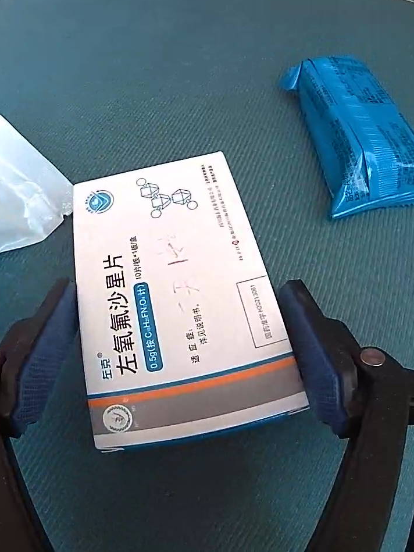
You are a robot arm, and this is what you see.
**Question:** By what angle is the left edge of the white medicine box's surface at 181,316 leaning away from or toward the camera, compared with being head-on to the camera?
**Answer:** away by 5 degrees

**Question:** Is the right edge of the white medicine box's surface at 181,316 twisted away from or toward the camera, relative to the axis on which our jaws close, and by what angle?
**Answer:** toward by 6 degrees

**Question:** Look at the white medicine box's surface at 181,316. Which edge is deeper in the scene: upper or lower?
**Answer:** upper

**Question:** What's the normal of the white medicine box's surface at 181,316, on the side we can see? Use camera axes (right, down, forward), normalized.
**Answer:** [-0.03, -0.43, -0.90]

